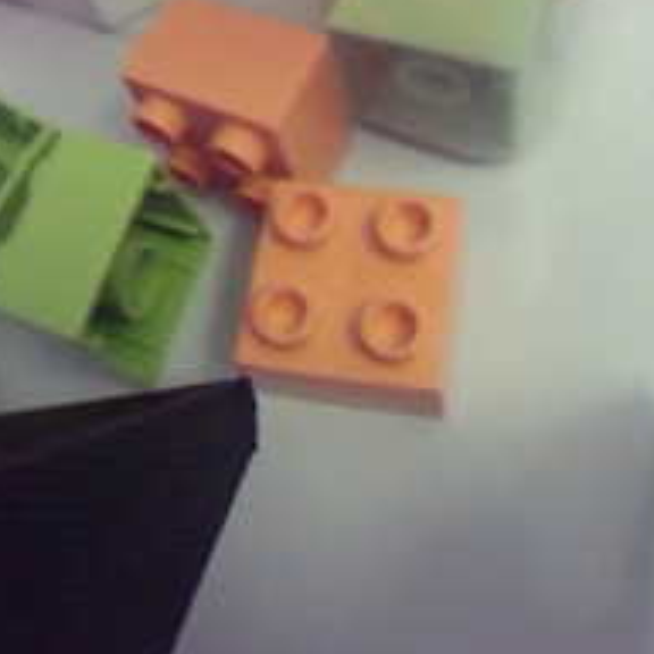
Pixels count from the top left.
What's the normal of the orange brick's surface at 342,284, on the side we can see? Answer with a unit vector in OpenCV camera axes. [-0.20, -0.26, -0.95]
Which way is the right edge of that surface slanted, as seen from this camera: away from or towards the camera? towards the camera
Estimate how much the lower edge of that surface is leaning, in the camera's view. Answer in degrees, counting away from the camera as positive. -18
